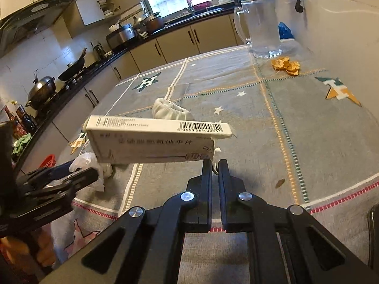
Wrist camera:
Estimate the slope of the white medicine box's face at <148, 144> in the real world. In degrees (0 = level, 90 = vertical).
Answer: 88 degrees
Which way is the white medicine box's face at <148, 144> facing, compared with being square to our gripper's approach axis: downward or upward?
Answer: down
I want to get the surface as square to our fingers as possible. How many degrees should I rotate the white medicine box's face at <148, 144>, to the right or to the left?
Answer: turn it left by 21 degrees
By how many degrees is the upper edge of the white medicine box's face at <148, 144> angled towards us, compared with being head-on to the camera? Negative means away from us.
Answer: 43
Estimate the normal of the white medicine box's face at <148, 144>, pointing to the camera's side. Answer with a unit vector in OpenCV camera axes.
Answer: [0.24, 0.66, -0.71]
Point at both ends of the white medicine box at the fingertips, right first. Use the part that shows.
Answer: <232, 142> and <83, 139>
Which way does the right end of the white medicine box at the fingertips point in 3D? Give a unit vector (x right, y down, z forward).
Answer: [0.95, 0.00, 0.32]
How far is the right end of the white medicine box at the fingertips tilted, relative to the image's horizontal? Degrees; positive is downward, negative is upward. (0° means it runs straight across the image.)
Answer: 1
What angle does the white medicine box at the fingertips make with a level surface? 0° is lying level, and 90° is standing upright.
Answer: 34 degrees
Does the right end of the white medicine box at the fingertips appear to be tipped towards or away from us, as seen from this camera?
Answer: away
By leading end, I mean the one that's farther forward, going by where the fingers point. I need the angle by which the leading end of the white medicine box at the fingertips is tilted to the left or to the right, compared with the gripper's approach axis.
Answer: right by 66 degrees
